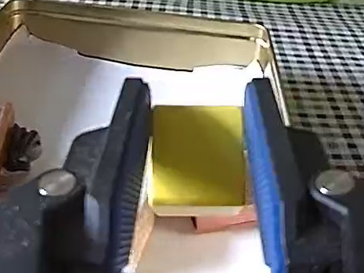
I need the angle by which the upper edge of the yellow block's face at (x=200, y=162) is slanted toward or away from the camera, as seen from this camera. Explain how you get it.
Normal (right, down, forward): (0.02, -0.11, -0.99)
Result: away by 3 degrees
